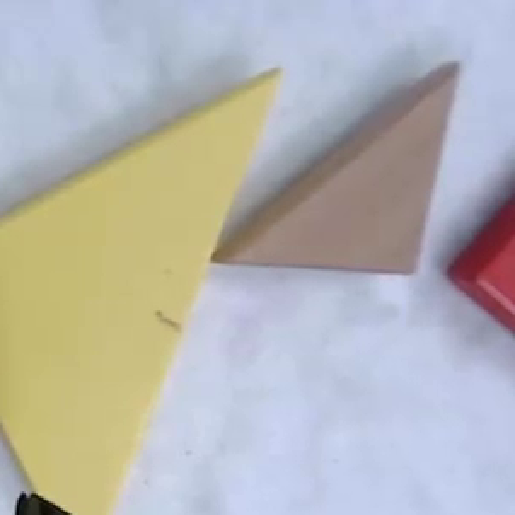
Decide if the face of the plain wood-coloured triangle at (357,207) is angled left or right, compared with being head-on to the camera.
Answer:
right
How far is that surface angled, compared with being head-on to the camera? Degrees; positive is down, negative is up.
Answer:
4
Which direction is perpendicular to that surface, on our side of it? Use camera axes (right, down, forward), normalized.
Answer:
x=0.33, y=0.11, z=-0.94
